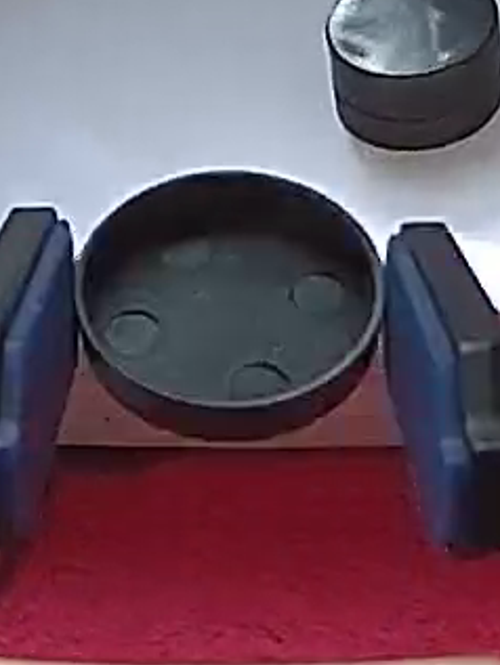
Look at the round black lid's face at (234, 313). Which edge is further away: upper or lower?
upper
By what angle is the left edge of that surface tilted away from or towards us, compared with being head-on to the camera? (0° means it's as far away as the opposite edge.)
0°
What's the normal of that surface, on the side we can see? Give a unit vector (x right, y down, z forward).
[0.01, -0.51, -0.86]
